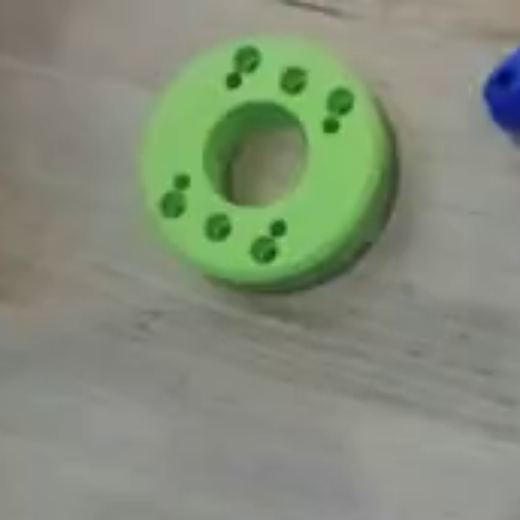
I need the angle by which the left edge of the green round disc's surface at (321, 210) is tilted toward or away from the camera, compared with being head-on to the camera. 18° away from the camera
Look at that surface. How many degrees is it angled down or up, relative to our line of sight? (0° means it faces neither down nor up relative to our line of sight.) 21° up
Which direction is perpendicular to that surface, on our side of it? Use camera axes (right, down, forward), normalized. x=-0.34, y=-0.30, z=-0.89
